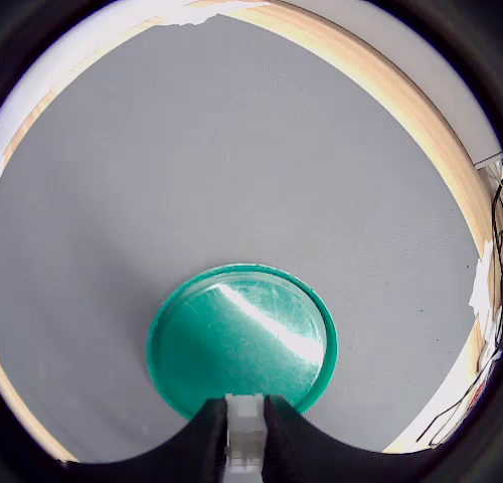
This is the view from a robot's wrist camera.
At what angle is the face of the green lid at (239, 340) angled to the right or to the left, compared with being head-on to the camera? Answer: To the right by 3 deg.
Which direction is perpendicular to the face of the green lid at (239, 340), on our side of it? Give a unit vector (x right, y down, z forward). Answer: [0.09, -0.11, -0.99]
